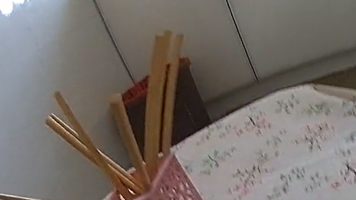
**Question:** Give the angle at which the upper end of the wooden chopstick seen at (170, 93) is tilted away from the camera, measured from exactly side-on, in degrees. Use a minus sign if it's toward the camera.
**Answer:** 4

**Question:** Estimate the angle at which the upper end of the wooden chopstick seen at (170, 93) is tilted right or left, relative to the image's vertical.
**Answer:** 6° right.

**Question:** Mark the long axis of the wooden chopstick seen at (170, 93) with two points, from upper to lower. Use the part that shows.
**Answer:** (178, 33) and (166, 154)

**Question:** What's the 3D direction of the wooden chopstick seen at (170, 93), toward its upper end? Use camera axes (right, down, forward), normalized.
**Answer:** x=0.03, y=-1.00, z=0.05

